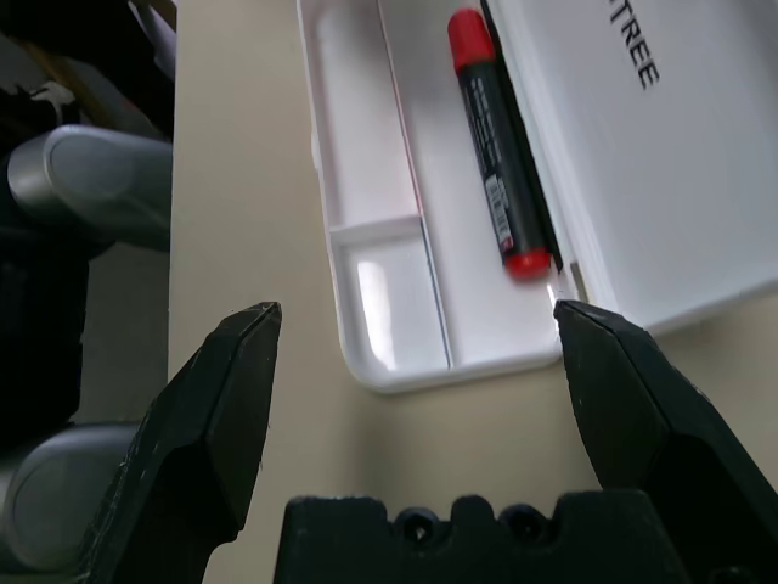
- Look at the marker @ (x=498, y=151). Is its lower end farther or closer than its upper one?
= closer
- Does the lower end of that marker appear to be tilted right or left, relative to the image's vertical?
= right
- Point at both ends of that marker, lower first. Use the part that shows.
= (x=530, y=279) and (x=462, y=9)
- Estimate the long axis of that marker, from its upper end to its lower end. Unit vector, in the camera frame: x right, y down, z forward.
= x=0.14, y=0.94, z=-0.31
